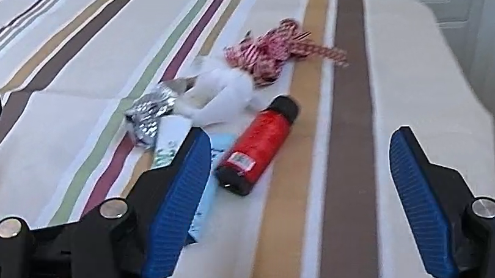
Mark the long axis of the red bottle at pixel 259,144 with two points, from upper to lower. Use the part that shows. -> 291,97 and 227,190
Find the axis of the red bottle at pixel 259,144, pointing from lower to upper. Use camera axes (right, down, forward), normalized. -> [0.48, -0.66, 0.57]
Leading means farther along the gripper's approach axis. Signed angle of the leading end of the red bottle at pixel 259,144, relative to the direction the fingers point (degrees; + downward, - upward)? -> -17
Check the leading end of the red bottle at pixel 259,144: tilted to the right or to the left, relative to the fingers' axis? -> right
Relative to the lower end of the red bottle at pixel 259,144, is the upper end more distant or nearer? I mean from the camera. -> more distant
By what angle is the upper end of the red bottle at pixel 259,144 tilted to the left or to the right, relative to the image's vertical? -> 35 degrees right
